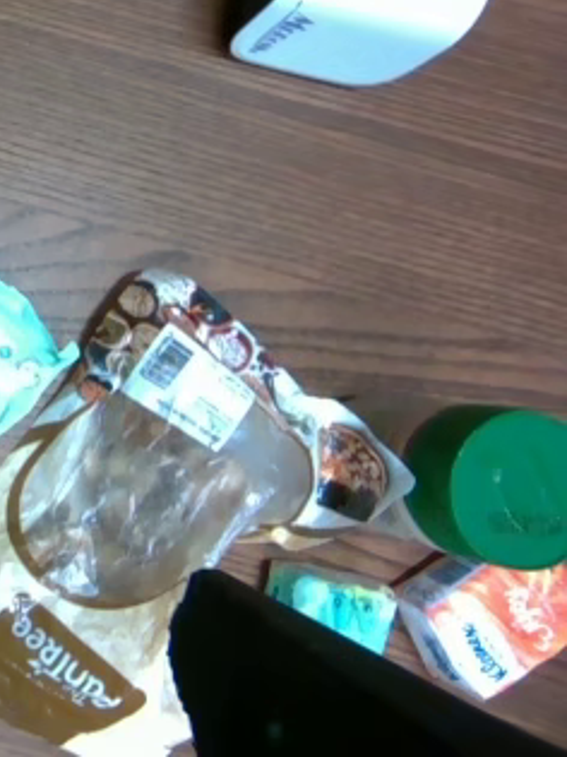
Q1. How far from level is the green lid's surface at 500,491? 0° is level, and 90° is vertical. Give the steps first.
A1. Normal (right, down, forward): (0.56, 0.05, -0.82)
Up: (0.58, 0.03, -0.81)
Result: 2°

